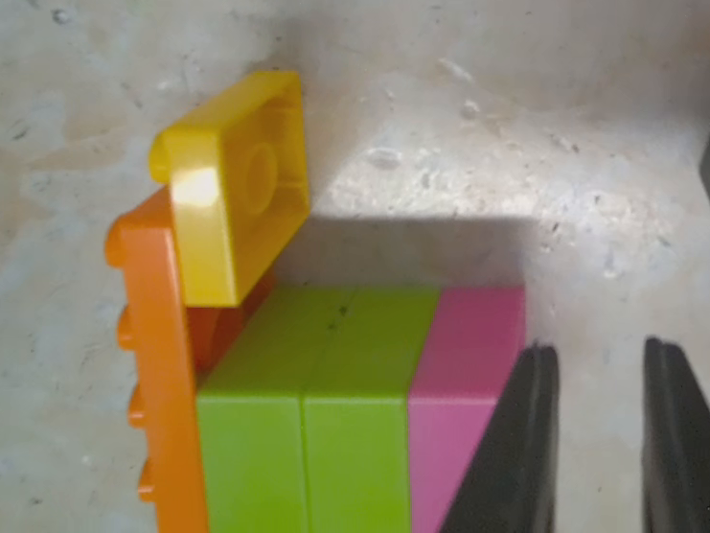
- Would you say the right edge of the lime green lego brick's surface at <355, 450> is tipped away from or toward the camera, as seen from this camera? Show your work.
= Normal (right, down, forward): x=-0.28, y=0.53, z=-0.80
Result: Toward
